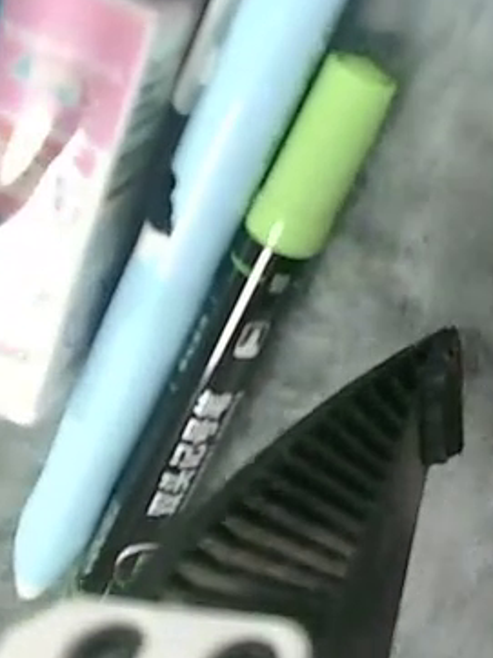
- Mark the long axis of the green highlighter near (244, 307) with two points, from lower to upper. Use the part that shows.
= (102, 596) and (366, 59)
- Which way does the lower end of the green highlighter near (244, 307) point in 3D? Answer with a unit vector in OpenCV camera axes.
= (-0.34, 0.75, 0.56)
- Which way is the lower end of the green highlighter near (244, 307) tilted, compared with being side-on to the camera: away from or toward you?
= Away.
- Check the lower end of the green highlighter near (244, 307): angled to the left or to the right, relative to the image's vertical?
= Left.
